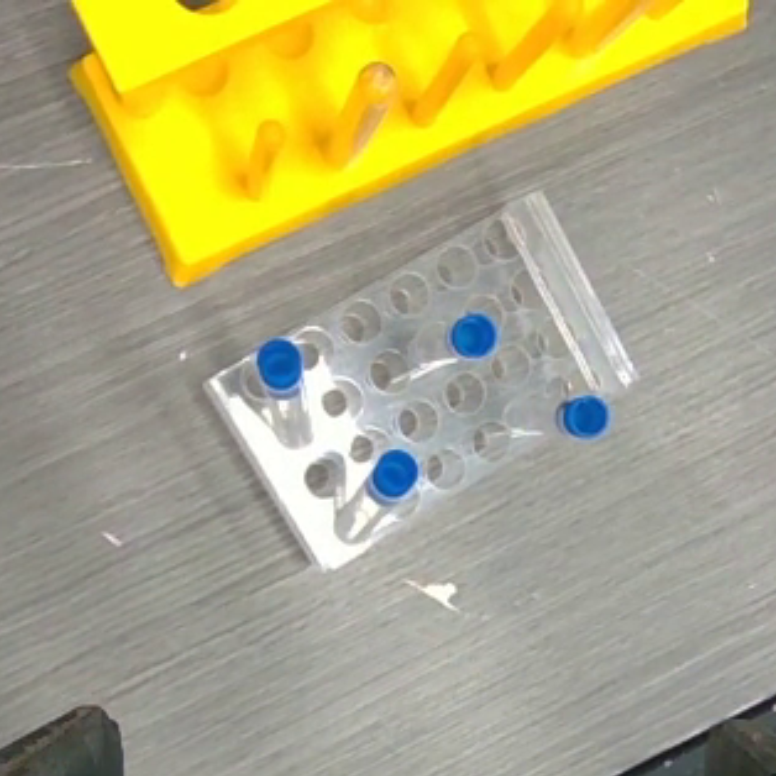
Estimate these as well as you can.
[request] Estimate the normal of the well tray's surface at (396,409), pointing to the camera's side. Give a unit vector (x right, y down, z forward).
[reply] (-0.02, -0.16, -0.99)
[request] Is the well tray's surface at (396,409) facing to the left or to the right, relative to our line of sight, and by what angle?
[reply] 1° left.
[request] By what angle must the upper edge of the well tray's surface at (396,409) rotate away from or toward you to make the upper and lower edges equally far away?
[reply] Turn it 8° toward me.
